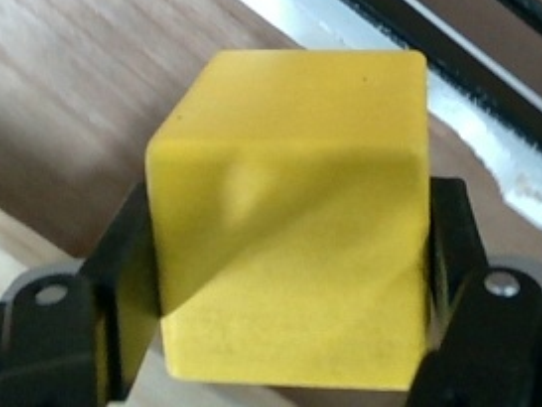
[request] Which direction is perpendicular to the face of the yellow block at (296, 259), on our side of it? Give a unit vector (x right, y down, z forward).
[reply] (-0.18, 0.48, -0.86)
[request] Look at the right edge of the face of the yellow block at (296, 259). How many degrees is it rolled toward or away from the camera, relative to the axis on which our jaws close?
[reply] 6° toward the camera
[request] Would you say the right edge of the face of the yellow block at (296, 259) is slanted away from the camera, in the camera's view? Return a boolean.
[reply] false
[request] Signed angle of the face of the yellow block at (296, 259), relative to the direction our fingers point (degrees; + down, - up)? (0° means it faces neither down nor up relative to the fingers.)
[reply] 3
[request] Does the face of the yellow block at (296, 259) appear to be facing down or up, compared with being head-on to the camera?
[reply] down
